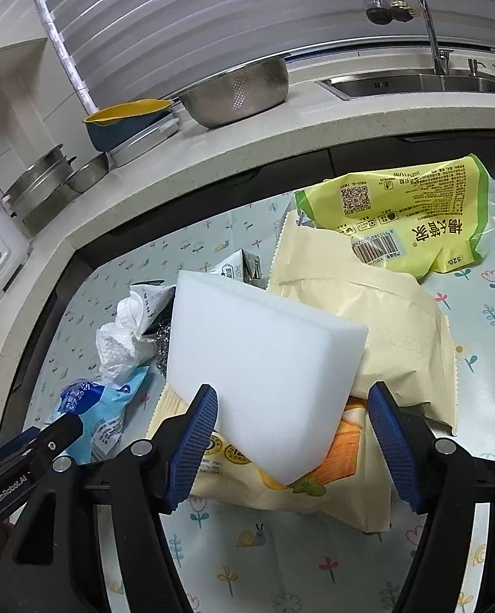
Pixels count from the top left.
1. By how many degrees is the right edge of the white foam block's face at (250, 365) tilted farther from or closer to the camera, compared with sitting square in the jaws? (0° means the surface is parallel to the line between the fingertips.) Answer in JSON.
{"direction": "closer", "degrees": 37}
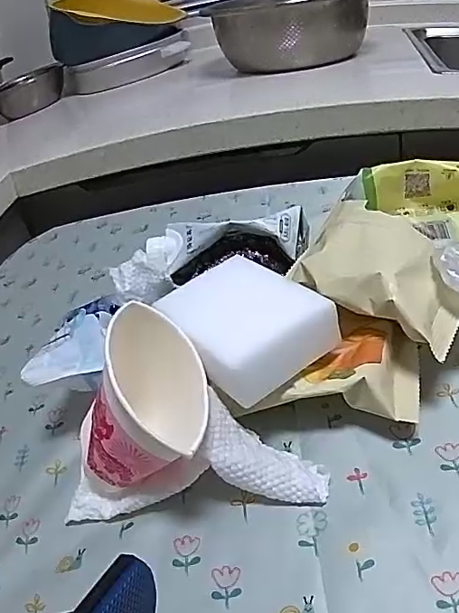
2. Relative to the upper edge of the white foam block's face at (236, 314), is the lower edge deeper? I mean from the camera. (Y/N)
N
